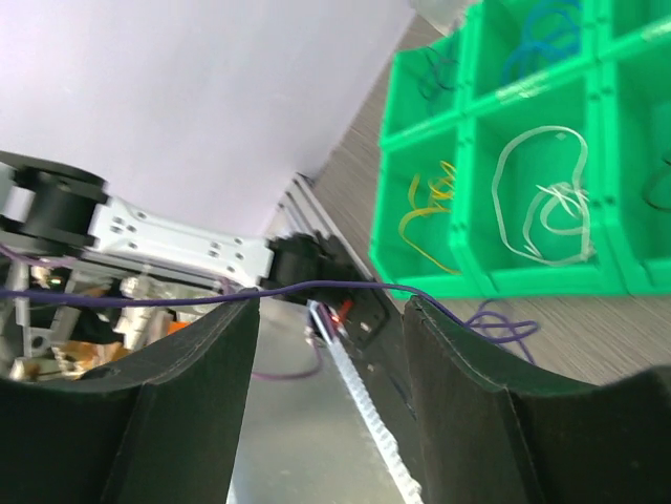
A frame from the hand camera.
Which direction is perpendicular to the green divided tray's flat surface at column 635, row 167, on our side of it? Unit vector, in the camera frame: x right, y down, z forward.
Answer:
x=0.56, y=-0.12, z=-0.82
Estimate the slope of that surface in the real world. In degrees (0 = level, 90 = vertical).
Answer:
86 degrees
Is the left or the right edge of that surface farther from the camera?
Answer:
right
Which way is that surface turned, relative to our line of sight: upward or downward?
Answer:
up
